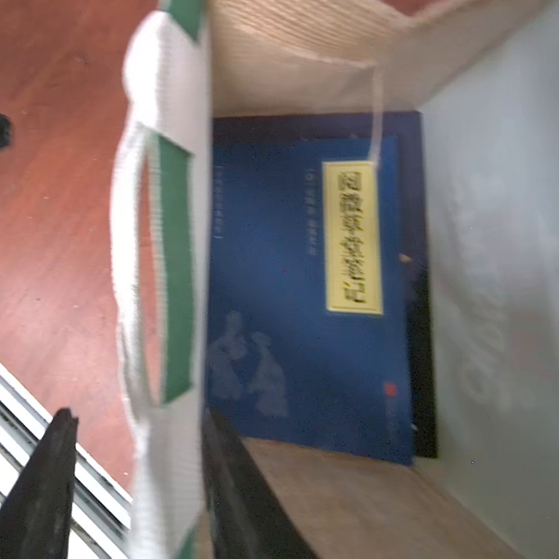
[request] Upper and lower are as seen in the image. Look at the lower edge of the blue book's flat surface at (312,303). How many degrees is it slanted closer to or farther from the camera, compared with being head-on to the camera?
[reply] Farther by 5 deg
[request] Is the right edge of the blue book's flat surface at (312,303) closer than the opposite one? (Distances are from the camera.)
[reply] Nope
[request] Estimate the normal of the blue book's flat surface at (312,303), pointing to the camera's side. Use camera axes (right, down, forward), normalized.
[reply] [0.14, 0.04, -0.99]
